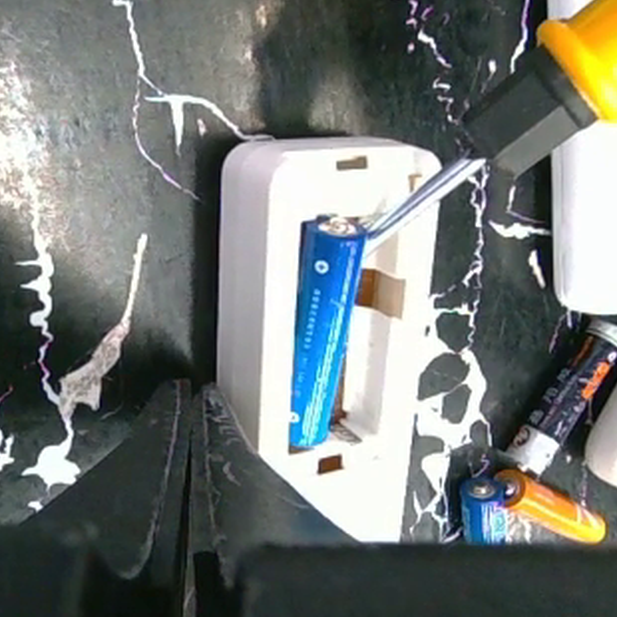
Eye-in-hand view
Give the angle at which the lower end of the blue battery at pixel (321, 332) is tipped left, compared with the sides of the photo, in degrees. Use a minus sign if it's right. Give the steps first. Ends: lower (307, 448); upper (334, 217)
Result: 7
